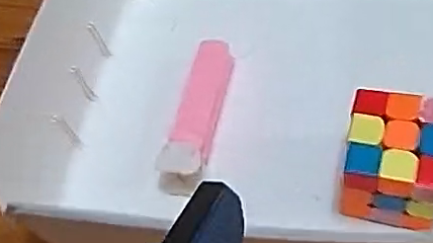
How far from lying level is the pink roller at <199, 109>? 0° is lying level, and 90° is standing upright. 4°
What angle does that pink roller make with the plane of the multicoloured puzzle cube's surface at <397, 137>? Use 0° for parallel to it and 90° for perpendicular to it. 4°
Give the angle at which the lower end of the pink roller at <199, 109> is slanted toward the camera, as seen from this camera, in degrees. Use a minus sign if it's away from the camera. 35
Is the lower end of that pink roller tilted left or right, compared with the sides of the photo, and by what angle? 17° left
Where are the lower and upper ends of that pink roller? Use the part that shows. <179, 178> and <221, 41>
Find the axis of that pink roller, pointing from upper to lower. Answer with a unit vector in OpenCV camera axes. (-0.24, 0.80, -0.56)
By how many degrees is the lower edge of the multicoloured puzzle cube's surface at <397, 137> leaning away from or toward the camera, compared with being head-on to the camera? 32° toward
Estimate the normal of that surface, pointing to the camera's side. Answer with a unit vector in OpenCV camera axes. (-0.21, -0.55, -0.81)
